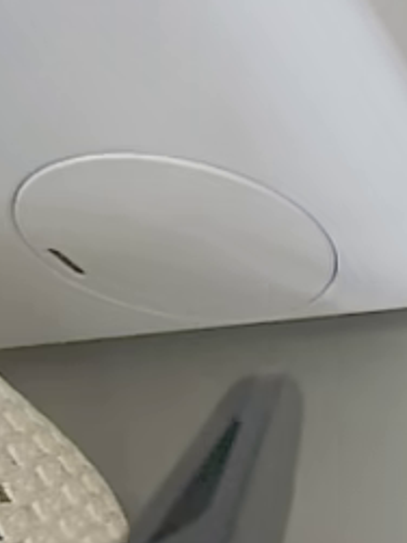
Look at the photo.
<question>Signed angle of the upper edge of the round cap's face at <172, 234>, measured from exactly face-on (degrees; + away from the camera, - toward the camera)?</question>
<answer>-61</answer>
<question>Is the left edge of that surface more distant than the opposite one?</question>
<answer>yep</answer>
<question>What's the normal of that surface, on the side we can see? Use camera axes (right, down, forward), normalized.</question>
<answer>x=-0.18, y=0.88, z=-0.45</answer>
